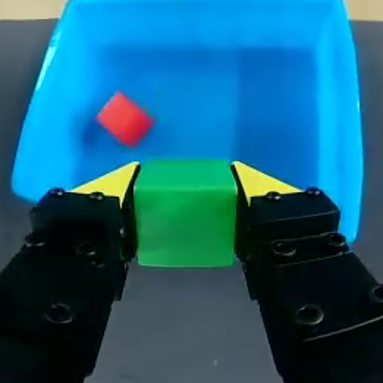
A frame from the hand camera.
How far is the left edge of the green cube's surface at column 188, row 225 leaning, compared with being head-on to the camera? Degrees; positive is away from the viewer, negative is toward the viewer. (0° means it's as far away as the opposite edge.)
-1
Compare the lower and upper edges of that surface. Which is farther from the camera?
The lower edge
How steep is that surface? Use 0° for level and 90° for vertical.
28 degrees
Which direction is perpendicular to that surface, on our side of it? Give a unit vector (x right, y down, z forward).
(0.03, 0.34, -0.94)
